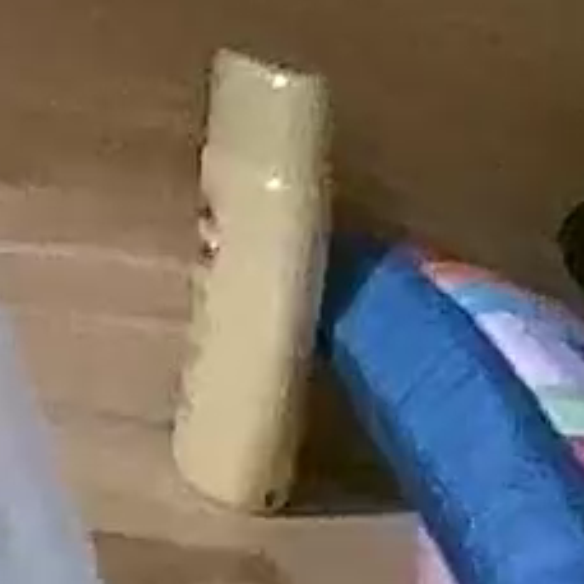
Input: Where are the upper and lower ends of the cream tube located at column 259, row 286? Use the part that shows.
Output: column 267, row 58 and column 236, row 514
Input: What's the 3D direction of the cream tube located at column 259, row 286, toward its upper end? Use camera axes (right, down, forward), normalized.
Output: (0.17, -0.96, -0.24)
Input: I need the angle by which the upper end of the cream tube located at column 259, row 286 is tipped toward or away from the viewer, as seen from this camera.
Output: Toward by 14°.
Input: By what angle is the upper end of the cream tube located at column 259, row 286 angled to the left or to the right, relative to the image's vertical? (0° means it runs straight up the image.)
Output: Right by 4°.
